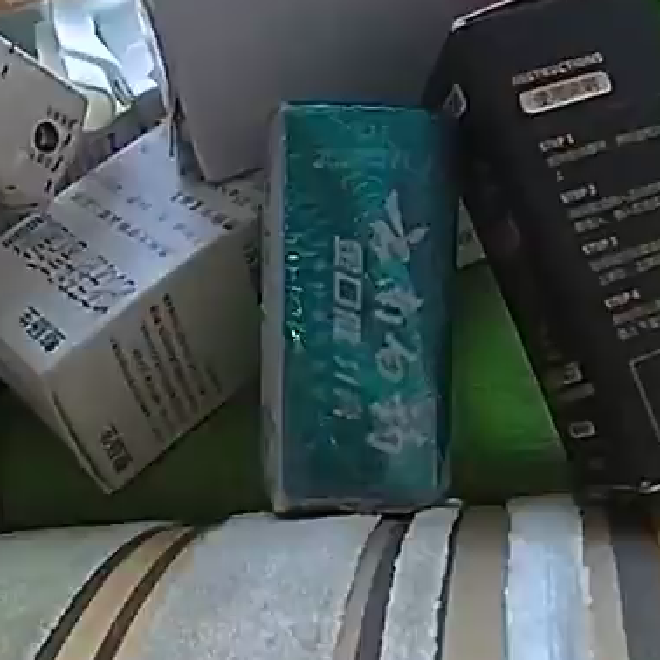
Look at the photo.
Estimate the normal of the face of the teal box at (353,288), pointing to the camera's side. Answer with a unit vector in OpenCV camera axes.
(0.06, 0.01, -1.00)
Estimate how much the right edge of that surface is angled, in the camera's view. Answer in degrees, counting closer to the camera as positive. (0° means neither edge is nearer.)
-5
